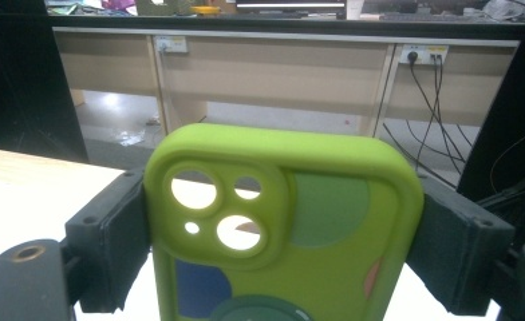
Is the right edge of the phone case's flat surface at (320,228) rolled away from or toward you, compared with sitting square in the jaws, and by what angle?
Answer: 6 deg toward me.
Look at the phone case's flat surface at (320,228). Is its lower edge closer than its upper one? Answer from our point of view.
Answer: No.
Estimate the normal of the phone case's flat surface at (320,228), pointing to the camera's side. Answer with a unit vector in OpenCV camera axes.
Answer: x=-0.04, y=0.30, z=-0.95
